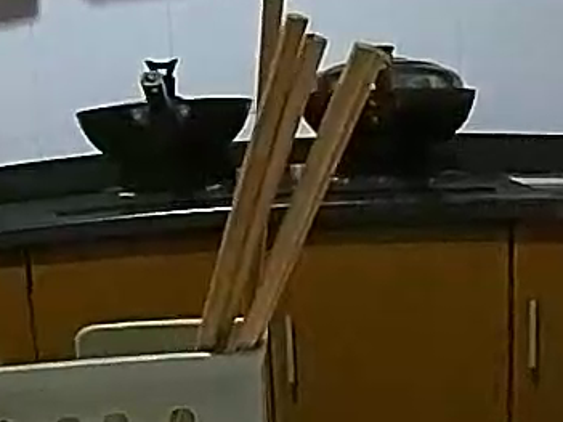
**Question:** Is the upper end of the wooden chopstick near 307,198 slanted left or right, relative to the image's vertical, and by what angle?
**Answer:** right by 22 degrees

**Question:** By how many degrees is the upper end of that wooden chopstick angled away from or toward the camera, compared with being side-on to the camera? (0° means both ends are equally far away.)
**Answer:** toward the camera by 17 degrees

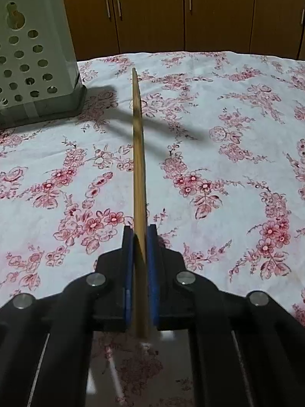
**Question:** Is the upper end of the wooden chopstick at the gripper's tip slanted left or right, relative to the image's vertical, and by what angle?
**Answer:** left by 2 degrees

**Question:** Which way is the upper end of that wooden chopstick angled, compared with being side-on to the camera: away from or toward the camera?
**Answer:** away from the camera

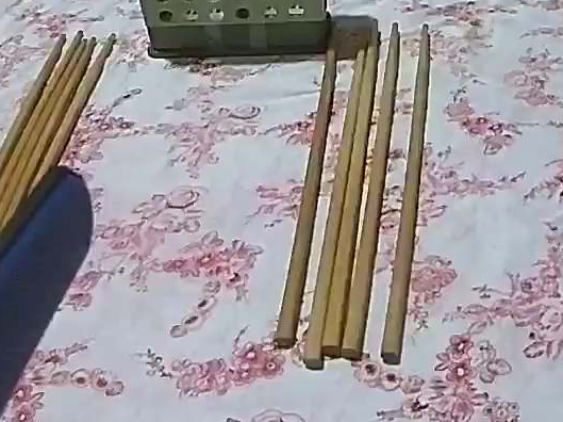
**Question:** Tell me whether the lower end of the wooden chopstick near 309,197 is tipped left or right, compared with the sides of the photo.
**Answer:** left

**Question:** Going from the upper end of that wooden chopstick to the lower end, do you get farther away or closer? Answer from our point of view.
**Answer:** closer

